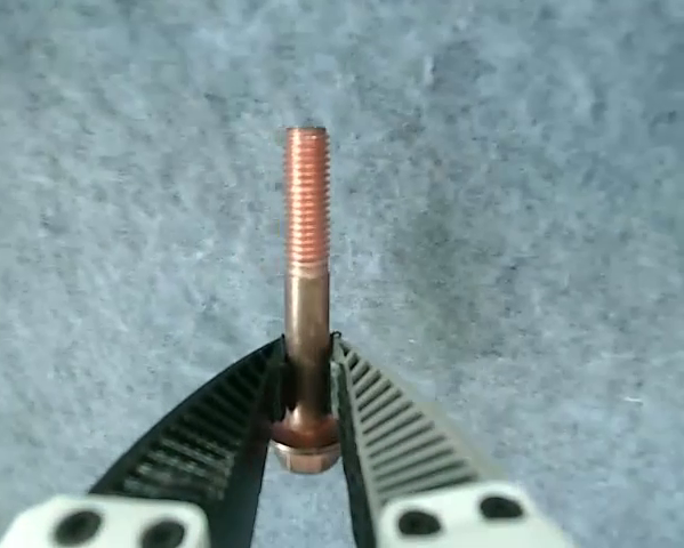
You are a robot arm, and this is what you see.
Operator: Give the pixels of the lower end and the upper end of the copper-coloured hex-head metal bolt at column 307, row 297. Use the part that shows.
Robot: column 310, row 473 and column 305, row 128
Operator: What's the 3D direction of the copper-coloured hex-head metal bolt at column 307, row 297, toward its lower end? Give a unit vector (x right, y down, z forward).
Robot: x=-0.01, y=0.93, z=0.36
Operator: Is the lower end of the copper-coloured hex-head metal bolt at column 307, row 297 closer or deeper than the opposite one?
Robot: deeper
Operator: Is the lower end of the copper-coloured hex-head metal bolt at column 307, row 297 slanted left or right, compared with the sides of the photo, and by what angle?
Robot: 1 deg right
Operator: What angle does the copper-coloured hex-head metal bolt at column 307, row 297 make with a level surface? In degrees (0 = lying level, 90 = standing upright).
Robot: 1 deg
